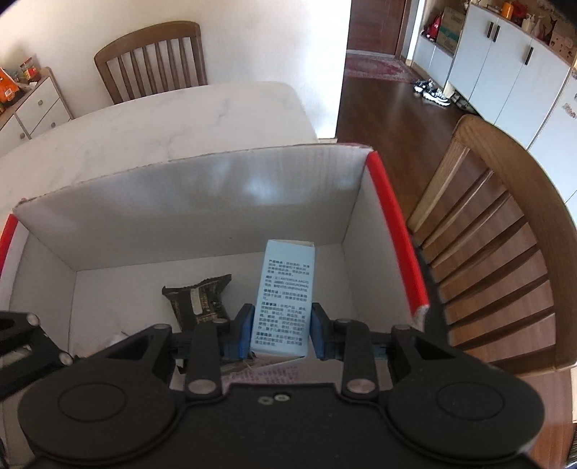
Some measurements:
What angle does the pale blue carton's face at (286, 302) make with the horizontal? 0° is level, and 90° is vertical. 7°
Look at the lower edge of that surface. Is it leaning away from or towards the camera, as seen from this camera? Towards
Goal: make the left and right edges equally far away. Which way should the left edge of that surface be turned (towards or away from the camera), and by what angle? Turn it away from the camera by 6°
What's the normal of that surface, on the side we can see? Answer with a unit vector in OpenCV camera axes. x=0.11, y=-0.58, z=-0.80
